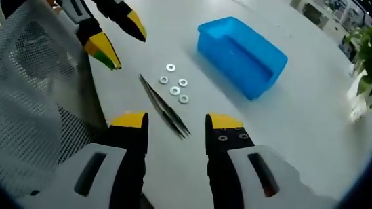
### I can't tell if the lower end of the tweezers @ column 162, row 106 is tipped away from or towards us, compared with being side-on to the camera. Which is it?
towards us

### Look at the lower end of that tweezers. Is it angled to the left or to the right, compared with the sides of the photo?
to the right

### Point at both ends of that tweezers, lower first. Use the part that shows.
column 187, row 136 and column 138, row 75

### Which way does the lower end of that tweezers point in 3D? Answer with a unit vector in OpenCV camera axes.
[0.65, 0.72, -0.25]

